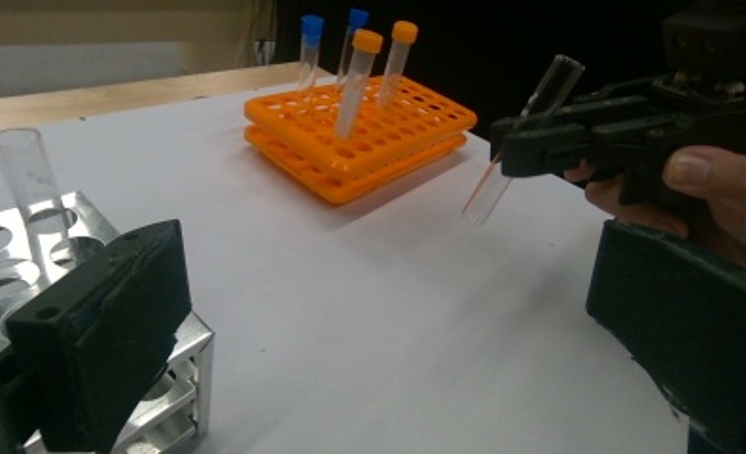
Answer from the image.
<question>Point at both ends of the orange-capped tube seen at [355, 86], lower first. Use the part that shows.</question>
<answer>[341, 137] and [370, 31]</answer>
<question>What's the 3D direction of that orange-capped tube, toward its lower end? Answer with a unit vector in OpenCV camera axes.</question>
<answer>[-0.28, 0.80, 0.53]</answer>
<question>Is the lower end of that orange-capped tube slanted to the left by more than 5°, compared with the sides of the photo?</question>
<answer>yes</answer>
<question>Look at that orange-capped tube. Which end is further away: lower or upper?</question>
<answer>the lower end</answer>
